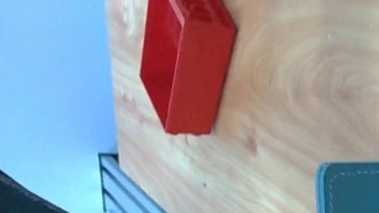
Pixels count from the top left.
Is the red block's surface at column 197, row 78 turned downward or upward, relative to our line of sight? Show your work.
Normal (right, down, forward): x=0.22, y=0.62, z=-0.76
Result: down
